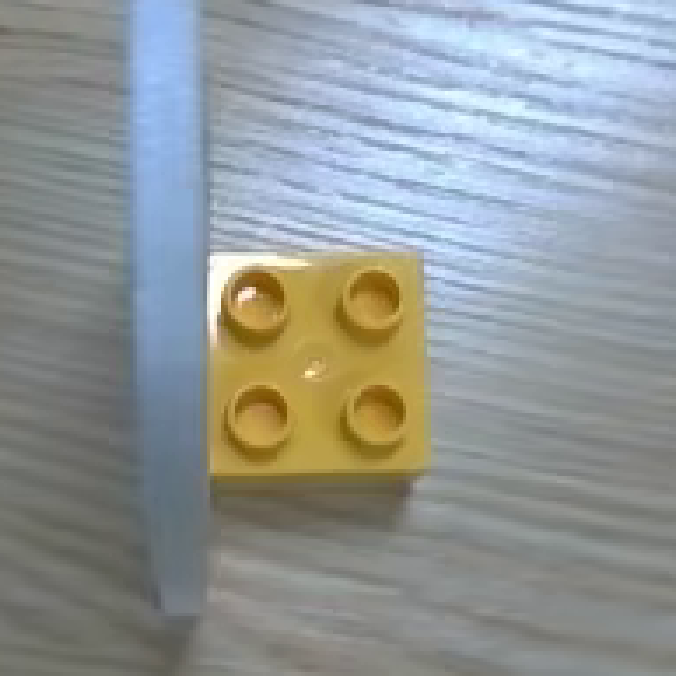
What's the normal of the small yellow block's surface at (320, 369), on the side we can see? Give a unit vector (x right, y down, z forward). x=0.08, y=-0.06, z=-0.99
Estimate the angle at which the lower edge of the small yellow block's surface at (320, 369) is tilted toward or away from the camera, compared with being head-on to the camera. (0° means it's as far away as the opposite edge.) Toward by 2 degrees
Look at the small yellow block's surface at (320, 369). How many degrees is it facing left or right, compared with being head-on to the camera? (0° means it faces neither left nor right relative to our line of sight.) Right by 4 degrees
